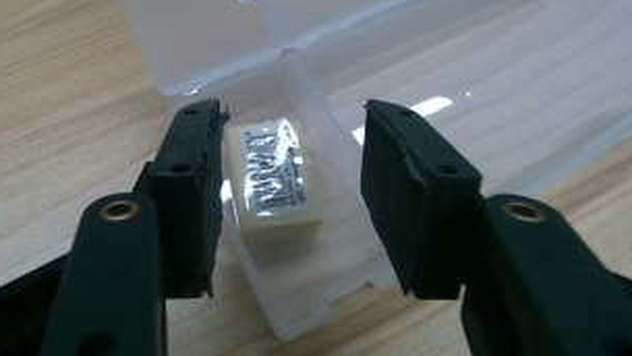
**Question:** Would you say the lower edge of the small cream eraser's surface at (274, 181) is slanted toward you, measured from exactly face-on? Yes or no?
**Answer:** Yes

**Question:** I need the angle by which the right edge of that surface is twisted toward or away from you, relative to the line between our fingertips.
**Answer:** 1° away

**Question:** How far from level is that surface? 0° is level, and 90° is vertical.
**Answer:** 2°

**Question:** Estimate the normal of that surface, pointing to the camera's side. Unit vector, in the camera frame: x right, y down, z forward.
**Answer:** x=0.15, y=-0.41, z=-0.90

